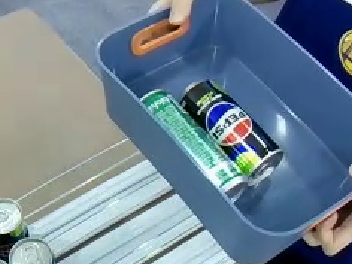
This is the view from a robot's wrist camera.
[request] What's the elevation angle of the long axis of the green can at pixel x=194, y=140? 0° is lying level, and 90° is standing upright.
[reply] 1°.
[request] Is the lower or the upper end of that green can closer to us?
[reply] Lower.
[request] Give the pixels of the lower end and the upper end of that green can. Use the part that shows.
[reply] x=239, y=190 and x=148, y=91
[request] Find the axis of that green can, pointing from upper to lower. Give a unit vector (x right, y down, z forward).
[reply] (0.61, 0.67, -0.41)
